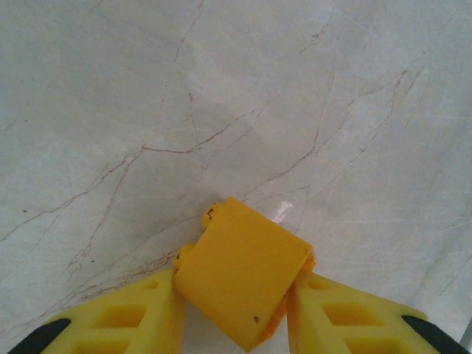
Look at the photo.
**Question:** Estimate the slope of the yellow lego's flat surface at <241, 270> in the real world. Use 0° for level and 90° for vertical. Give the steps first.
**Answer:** Normal (right, down, forward): [-0.09, -0.36, -0.93]
Up: [0.28, -0.01, -0.96]
Result: 29°

